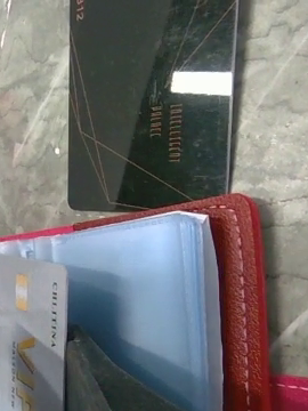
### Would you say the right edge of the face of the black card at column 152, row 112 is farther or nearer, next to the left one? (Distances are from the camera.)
nearer

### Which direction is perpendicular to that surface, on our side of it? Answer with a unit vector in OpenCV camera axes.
x=-0.58, y=-0.01, z=-0.82

